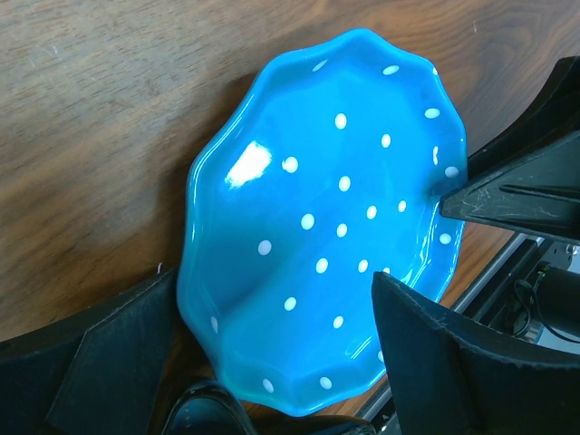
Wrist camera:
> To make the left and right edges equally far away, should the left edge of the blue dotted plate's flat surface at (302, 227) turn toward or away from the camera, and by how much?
Turn it away from the camera by 38°.
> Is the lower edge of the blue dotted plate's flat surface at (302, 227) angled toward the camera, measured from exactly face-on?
No.
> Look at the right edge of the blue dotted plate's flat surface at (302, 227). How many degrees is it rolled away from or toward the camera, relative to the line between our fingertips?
Away from the camera by 35°.
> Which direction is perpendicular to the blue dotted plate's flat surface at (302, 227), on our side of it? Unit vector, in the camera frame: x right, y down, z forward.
(0.57, 0.21, -0.79)
